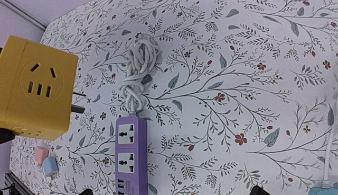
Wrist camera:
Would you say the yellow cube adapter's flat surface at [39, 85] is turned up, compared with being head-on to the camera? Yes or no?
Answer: yes
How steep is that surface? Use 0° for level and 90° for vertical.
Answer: 67 degrees
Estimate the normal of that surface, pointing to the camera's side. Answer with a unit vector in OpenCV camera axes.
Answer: x=0.70, y=-0.30, z=-0.64
